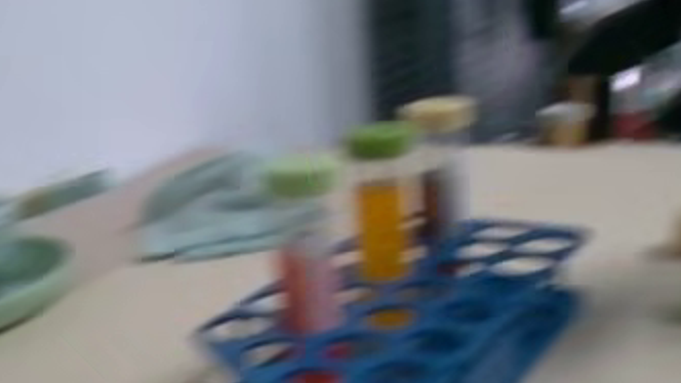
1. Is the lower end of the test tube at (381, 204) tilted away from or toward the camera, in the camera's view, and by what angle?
Away by 19°.
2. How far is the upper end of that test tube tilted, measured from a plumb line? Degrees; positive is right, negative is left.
2
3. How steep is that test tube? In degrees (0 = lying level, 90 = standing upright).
85°.
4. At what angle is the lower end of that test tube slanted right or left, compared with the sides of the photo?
Right by 1°.
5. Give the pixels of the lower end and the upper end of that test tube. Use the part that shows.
(383, 281) and (379, 123)
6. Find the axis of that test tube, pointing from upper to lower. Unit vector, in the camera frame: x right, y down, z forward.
(0.06, 0.95, 0.31)
